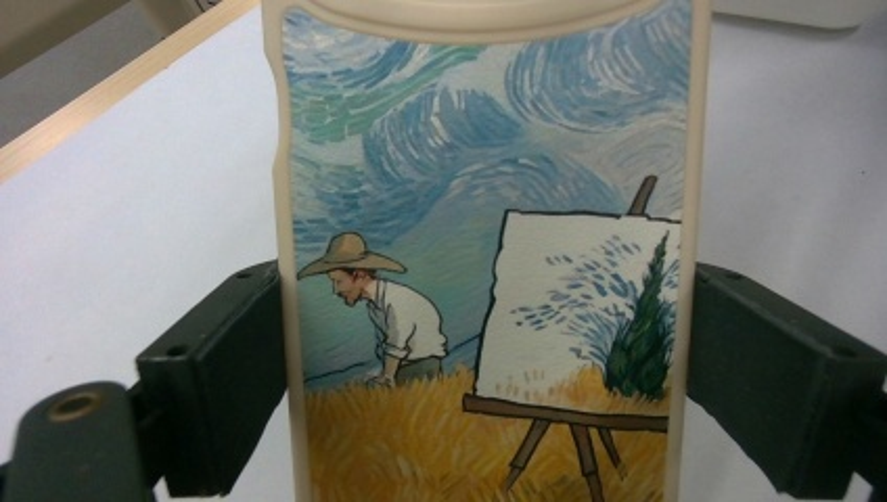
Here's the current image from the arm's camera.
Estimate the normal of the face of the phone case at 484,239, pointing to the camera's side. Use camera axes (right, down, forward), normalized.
(-0.02, 0.14, -0.99)
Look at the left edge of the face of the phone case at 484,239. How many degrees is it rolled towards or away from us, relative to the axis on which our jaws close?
away from us by 1 deg
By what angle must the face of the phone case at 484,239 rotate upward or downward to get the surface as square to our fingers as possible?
turn it downward by 11 deg
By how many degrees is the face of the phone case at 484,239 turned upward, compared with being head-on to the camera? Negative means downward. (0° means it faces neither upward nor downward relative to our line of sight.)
-7
